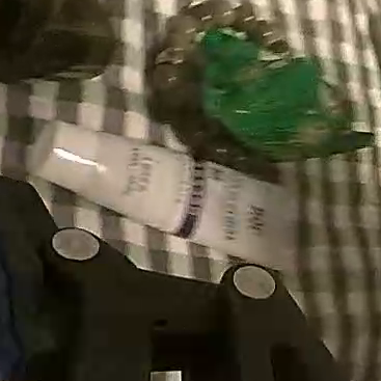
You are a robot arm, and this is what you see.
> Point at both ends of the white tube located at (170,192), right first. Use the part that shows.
(300,237) and (38,143)
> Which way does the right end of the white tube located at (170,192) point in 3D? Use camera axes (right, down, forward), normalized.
x=0.75, y=0.29, z=0.60
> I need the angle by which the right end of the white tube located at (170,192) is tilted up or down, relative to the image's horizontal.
20° down.
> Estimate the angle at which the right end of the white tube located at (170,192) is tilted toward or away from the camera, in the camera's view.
37° away.
